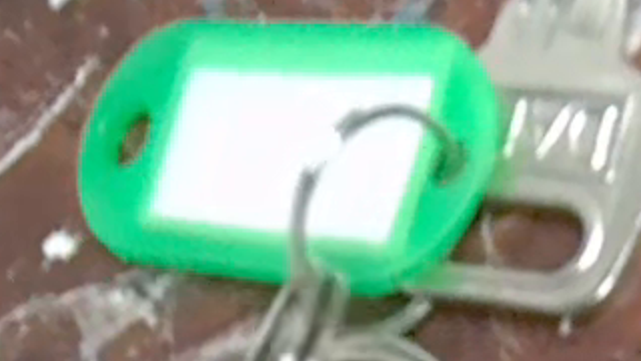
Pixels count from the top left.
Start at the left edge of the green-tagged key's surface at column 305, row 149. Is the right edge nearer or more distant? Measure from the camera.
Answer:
nearer
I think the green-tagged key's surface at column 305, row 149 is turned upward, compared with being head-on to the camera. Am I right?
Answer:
yes
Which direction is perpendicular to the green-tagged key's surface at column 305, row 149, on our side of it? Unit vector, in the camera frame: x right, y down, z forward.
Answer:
[-0.54, -0.42, -0.73]
